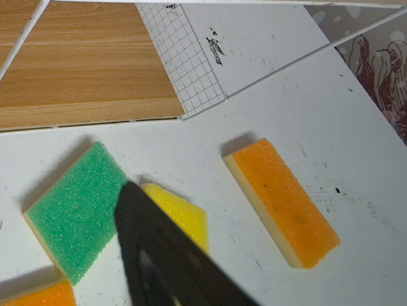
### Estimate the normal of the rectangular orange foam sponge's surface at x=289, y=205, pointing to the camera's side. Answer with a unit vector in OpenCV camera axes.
(0.64, -0.29, -0.71)

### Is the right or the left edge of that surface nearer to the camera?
left

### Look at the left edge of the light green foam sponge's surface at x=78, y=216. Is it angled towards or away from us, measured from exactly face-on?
towards

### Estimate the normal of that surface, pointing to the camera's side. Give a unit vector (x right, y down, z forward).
(0.68, -0.27, -0.68)

